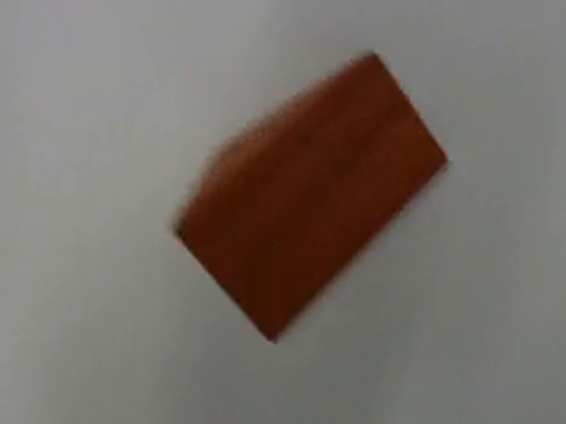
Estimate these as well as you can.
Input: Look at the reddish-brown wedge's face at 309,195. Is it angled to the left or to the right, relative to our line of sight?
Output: Right
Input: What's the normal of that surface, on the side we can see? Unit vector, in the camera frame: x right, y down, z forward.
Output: (0.42, -0.14, -0.90)
